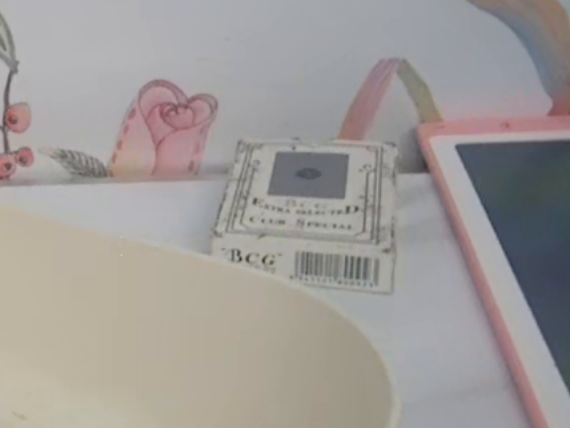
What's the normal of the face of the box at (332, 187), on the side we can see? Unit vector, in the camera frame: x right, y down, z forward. (0.01, -0.86, -0.52)
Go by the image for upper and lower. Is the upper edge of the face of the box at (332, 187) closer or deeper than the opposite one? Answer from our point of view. deeper
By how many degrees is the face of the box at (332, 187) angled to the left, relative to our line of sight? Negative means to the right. -2
